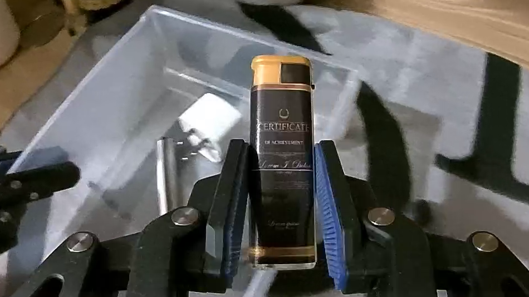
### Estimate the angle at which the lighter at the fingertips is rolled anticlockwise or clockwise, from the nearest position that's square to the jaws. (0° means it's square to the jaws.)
Clockwise by 1°.

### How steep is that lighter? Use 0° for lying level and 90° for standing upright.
19°.

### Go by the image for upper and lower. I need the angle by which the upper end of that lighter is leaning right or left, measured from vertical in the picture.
0°.

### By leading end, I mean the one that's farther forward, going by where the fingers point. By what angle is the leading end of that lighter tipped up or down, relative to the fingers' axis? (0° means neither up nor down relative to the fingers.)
Up by 52°.

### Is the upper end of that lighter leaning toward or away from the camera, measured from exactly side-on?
Away.

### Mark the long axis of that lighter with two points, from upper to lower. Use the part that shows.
(283, 54) and (282, 269)

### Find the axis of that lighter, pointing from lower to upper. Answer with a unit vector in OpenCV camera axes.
(0.02, -0.98, 0.17)

